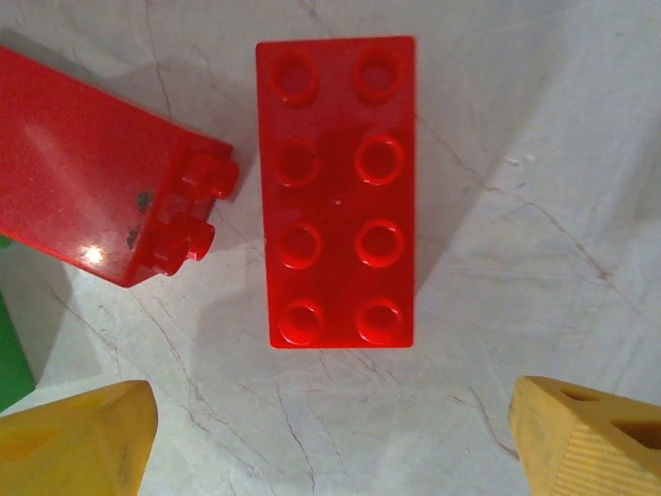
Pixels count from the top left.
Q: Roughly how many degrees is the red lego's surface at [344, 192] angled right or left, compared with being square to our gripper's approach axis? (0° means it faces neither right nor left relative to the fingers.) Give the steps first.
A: Normal (right, down, forward): x=-0.06, y=0.15, z=-0.99
Fingers: x=-0.01, y=-0.44, z=0.90
Result: left by 4°
